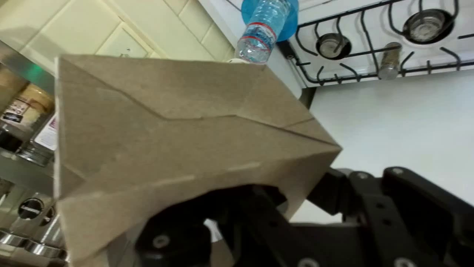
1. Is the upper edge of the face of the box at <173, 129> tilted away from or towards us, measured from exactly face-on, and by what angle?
away by 47 deg
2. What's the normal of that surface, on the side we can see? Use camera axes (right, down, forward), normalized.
(0.22, -0.72, -0.65)
